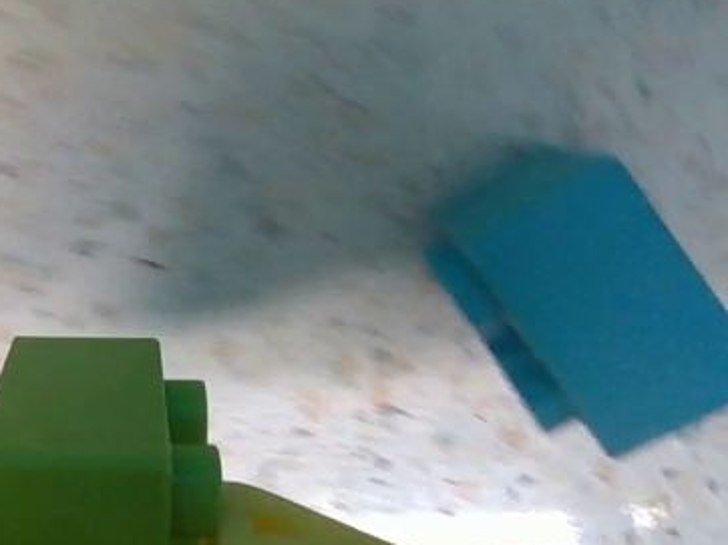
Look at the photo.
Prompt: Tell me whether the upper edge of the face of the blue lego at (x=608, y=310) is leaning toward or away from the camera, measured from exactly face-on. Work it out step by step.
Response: Normal (right, down, forward): [0.06, 0.20, -0.98]
Result: toward the camera

